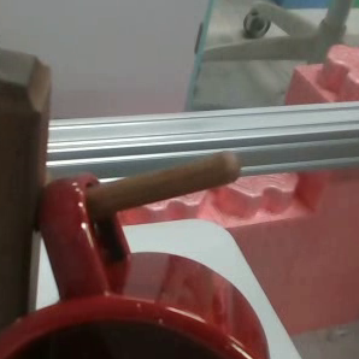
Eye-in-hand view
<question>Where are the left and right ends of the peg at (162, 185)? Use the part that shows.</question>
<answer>(86, 204) and (239, 166)</answer>
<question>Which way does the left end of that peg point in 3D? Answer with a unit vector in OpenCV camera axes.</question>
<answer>(-0.94, 0.23, 0.25)</answer>
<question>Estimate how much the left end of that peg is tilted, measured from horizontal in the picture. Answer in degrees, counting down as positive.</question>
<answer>14</answer>
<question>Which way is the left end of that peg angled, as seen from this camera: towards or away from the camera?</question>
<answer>Away</answer>
